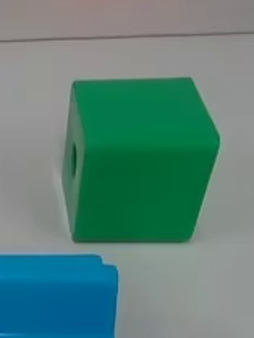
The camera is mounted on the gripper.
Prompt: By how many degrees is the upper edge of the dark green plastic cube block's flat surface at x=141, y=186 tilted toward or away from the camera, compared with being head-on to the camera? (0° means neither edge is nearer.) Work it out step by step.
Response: Normal (right, down, forward): [0.17, 0.54, -0.83]
Result: 35° toward the camera

